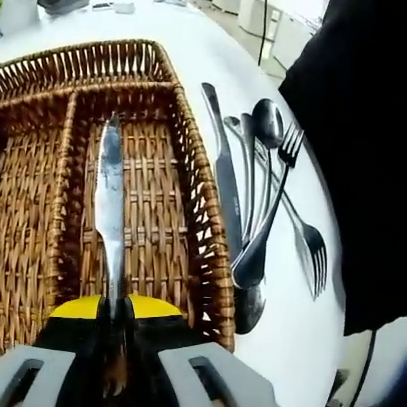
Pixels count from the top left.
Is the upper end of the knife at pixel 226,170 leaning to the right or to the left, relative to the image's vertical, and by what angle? 8° left.
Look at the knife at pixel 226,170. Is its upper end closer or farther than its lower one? Farther.
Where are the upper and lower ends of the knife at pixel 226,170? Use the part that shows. 206,82 and 231,261
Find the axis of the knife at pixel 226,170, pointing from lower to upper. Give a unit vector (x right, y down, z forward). [-0.02, -0.90, 0.43]
